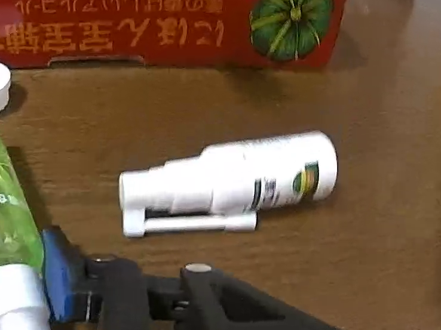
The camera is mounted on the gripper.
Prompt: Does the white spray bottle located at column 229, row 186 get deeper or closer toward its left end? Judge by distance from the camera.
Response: Closer.

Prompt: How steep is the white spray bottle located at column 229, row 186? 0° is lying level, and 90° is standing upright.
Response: 10°.

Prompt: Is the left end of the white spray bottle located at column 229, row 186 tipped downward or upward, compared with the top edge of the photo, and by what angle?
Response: 14° down.

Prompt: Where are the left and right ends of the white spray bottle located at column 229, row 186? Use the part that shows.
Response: column 119, row 212 and column 337, row 155

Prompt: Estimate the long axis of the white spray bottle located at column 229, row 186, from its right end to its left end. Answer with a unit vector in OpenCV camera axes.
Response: (-0.95, 0.22, -0.23)

